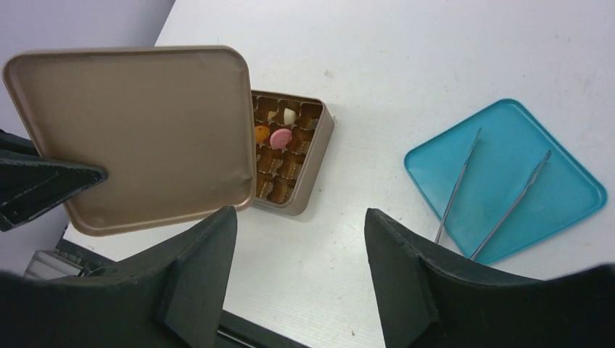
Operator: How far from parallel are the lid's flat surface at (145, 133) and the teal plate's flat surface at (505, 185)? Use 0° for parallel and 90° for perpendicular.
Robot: 63 degrees
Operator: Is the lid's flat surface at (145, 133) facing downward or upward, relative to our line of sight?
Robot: Down
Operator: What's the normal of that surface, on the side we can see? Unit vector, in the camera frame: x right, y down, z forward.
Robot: (0.33, 0.49, -0.81)
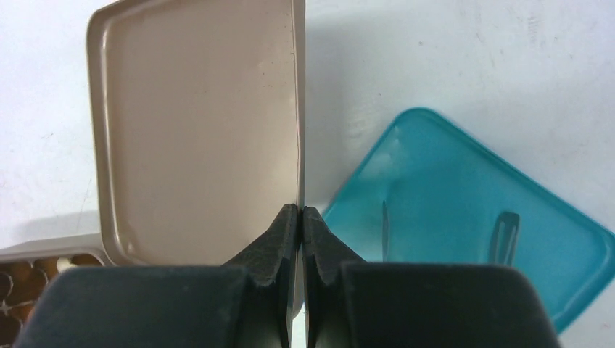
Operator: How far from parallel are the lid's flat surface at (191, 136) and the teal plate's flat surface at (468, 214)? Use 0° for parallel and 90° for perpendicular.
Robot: 12 degrees
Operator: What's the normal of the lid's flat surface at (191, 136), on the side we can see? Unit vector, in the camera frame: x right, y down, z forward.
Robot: (-0.41, 0.09, -0.91)
